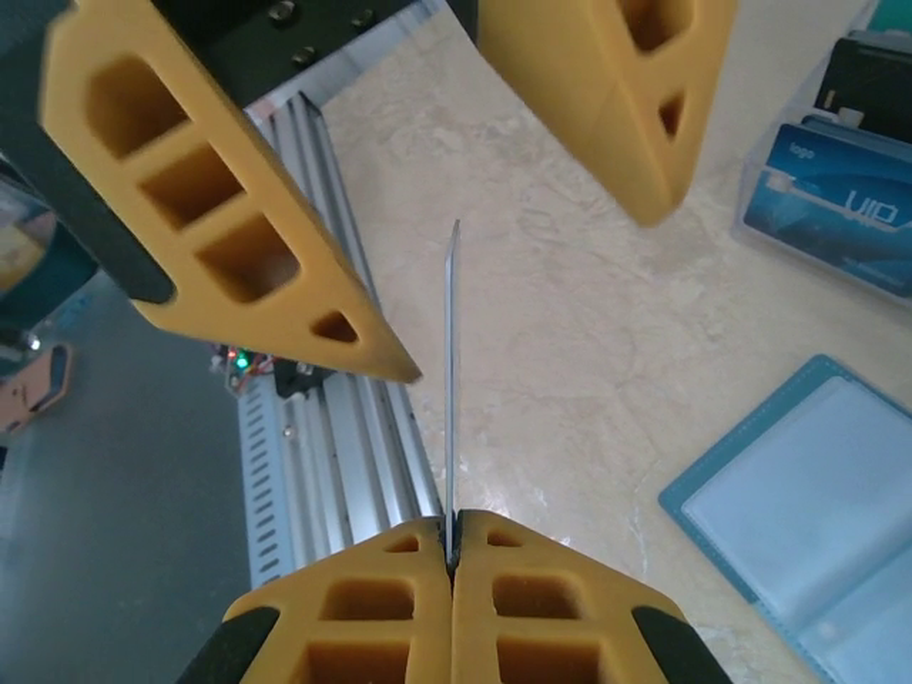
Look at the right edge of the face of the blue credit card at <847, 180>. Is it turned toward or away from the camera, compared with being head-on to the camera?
toward
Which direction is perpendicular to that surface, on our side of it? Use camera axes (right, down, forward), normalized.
[-0.85, 0.27, -0.46]
